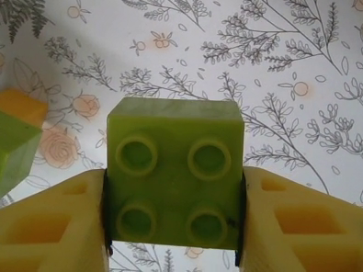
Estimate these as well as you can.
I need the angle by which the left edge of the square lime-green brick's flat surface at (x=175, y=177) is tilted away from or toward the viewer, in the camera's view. 2° away from the viewer
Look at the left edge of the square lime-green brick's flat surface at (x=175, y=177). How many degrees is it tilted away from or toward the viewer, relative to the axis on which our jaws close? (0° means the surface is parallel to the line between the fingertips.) 3° away from the viewer
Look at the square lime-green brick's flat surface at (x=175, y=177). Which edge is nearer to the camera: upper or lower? The upper edge
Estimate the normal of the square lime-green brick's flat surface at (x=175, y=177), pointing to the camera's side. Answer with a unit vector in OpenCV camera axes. (-0.02, 0.26, -0.97)
